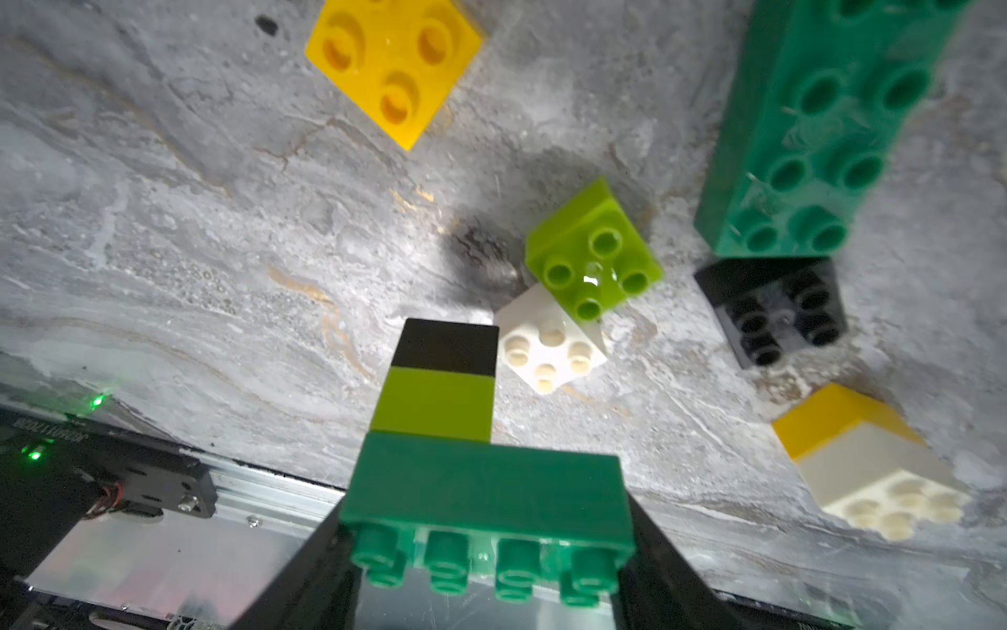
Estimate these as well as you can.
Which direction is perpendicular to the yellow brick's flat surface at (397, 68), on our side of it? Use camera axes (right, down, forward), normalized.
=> [-0.04, 0.54, -0.84]
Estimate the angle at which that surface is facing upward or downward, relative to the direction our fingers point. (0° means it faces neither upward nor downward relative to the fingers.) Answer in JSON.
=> {"direction": "down", "degrees": 6}
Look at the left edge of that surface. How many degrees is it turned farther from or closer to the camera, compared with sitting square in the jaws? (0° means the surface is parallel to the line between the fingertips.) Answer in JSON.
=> {"direction": "farther", "degrees": 4}
